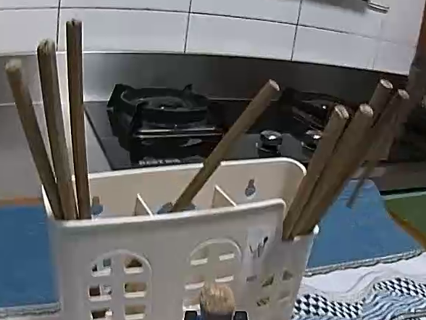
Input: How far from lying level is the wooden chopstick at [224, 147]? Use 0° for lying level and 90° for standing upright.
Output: 60 degrees
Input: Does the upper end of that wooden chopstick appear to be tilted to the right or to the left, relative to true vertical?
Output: right
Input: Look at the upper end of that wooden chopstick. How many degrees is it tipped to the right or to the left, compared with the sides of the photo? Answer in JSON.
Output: {"direction": "right", "degrees": 38}
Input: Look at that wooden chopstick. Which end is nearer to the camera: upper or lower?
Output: upper
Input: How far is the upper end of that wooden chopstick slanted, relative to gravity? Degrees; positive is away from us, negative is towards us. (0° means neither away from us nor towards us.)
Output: 7
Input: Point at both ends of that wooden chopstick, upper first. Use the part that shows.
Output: [275, 82] and [174, 212]
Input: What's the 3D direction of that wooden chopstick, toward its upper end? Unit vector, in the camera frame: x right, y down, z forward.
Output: [0.60, -0.76, -0.25]
